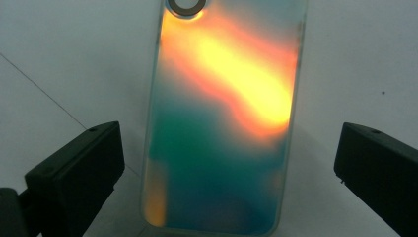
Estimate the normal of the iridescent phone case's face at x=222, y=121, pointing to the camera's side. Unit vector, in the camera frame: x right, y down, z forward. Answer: (0.01, 0.04, -1.00)
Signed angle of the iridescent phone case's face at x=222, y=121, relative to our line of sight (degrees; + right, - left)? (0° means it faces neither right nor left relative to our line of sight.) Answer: 4
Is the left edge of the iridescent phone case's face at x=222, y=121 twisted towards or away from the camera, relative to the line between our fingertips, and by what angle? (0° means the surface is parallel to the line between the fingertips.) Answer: 0 degrees.
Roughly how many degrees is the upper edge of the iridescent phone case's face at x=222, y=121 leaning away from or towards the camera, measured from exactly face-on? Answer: 3 degrees towards the camera.
